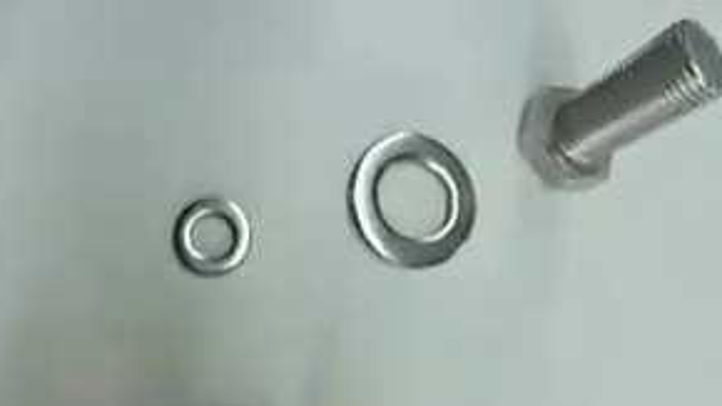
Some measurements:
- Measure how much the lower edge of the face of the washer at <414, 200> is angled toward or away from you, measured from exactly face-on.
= 15° toward me
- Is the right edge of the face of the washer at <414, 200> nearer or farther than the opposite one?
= farther
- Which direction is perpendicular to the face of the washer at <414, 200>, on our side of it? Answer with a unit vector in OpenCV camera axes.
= (0.28, -0.23, -0.93)
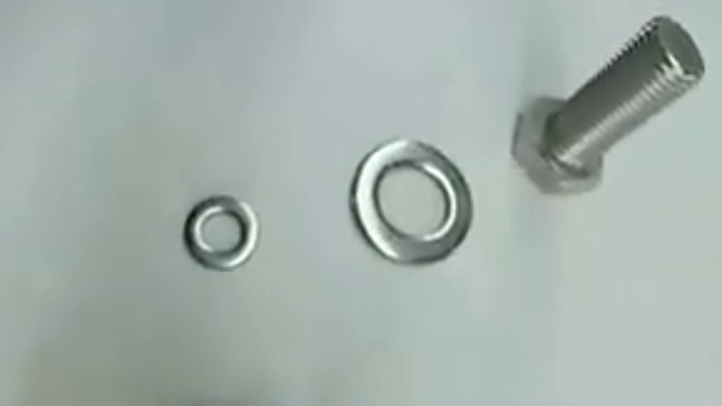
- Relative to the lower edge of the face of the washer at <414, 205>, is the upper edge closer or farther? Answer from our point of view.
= farther
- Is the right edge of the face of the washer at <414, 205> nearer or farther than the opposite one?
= farther
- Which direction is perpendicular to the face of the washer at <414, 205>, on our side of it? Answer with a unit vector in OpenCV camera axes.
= (0.26, -0.33, -0.91)
